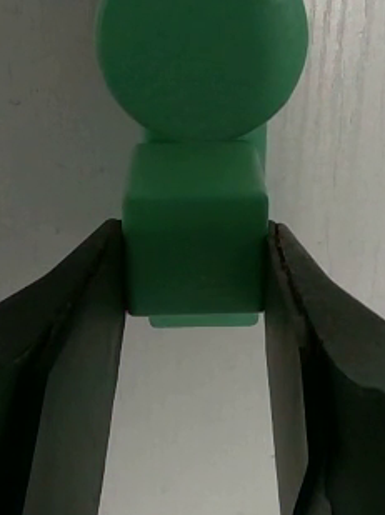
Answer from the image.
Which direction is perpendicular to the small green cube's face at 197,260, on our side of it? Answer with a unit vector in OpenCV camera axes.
x=0.01, y=0.46, z=-0.89

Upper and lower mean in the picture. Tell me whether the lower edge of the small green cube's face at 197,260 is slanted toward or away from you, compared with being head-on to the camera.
away from me

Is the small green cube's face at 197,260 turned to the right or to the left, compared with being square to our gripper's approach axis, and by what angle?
to the right by 4°

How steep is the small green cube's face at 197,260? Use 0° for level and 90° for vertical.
3°

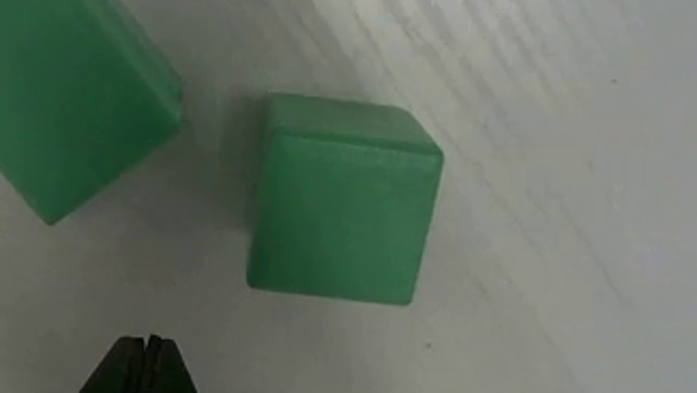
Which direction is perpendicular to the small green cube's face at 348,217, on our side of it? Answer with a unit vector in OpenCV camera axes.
x=0.11, y=0.31, z=-0.95

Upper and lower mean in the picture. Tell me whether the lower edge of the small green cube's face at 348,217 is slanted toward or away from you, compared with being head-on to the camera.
away from me

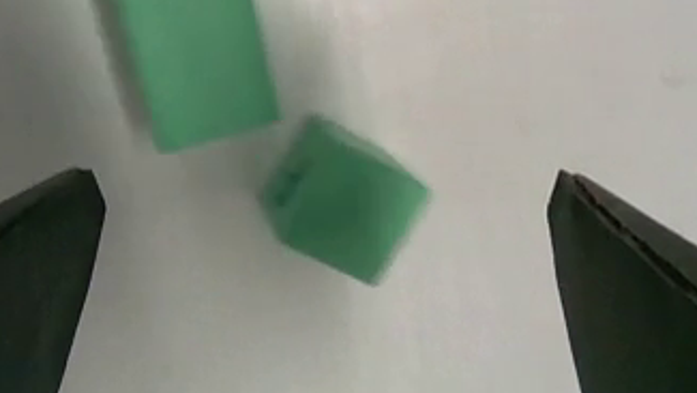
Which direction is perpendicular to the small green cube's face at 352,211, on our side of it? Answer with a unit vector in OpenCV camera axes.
x=0.26, y=0.33, z=-0.91

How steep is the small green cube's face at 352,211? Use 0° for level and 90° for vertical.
1°

